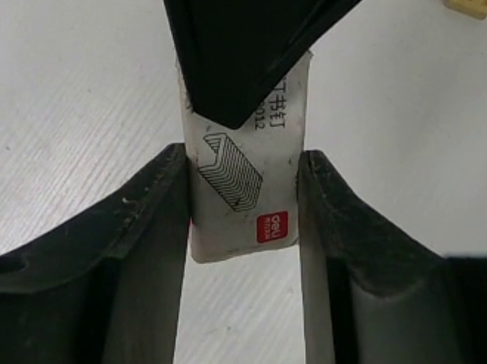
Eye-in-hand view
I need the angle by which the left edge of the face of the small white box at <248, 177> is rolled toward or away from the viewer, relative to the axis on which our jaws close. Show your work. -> Normal (right, down, forward): x=0.20, y=0.50, z=-0.84
Line between the fingertips: x=1.00, y=0.01, z=-0.04
Result: 14° toward the viewer
